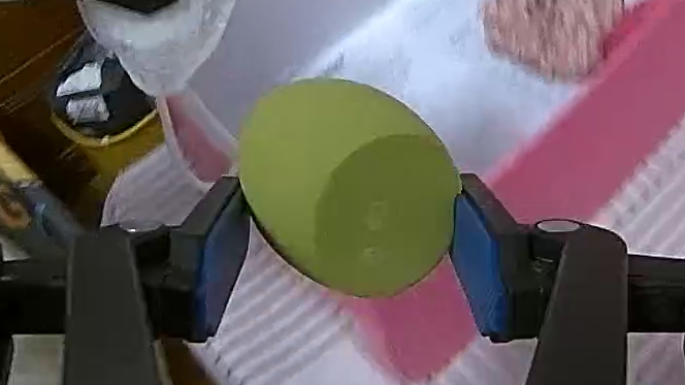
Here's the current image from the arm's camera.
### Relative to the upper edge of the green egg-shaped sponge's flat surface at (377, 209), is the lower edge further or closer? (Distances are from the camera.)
Further

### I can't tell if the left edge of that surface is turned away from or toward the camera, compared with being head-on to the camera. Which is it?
Toward

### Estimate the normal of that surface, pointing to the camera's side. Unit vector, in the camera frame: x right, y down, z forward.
[0.33, 0.25, -0.91]

